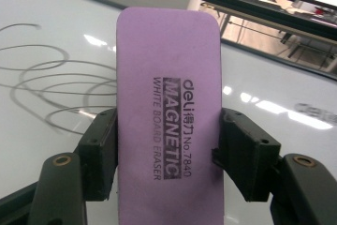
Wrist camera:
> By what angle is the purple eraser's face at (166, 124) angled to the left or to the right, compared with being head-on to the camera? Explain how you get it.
Normal (right, down, forward): x=0.16, y=0.05, z=-0.99
Result: 9 degrees to the right
